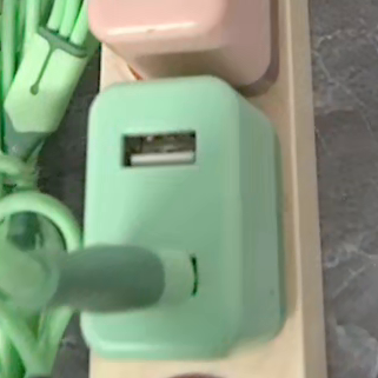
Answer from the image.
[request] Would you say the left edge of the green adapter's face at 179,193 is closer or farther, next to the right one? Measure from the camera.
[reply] Farther.
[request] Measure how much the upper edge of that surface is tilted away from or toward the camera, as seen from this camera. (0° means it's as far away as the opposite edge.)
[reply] Away by 3 deg.
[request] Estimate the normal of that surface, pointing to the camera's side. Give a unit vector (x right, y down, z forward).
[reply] (-0.23, -0.05, -0.97)
